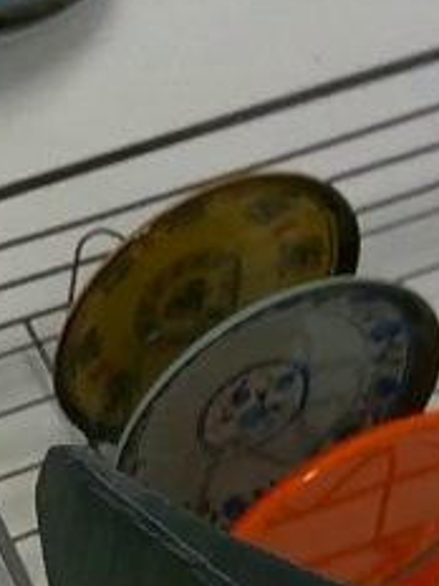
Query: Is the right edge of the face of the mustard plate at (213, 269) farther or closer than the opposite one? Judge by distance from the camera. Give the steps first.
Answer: Normal (right, down, forward): x=0.52, y=0.47, z=-0.71
Result: Farther
